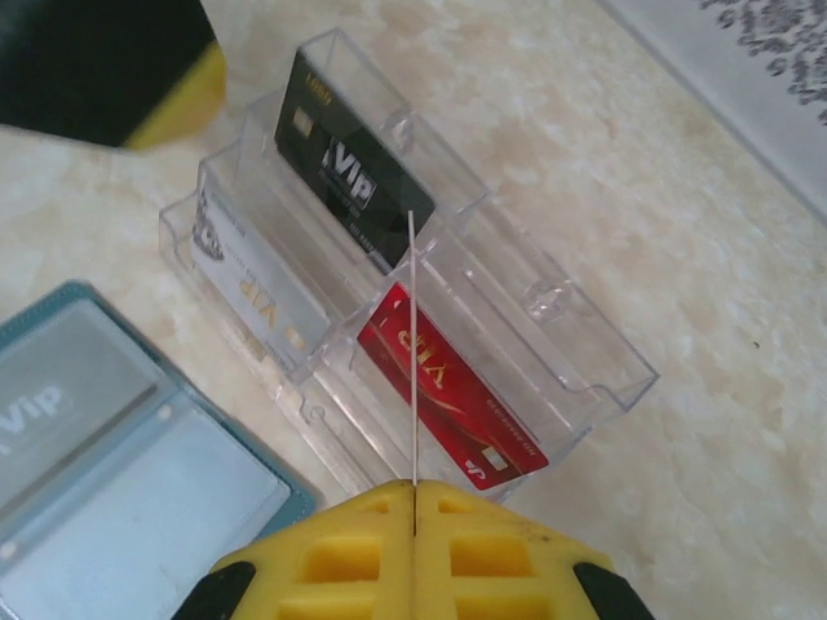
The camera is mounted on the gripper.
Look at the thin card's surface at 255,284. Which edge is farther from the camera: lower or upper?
The lower edge
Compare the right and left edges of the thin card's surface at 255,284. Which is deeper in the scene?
The left edge
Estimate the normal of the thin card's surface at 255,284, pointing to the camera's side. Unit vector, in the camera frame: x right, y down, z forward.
x=-0.59, y=0.40, z=-0.70
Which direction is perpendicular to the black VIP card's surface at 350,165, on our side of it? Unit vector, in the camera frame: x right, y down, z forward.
x=-0.62, y=0.44, z=-0.64
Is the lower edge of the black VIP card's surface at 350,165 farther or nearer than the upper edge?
Farther
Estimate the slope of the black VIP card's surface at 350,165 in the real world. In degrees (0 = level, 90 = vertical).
77°
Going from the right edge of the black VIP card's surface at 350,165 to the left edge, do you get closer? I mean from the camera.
No
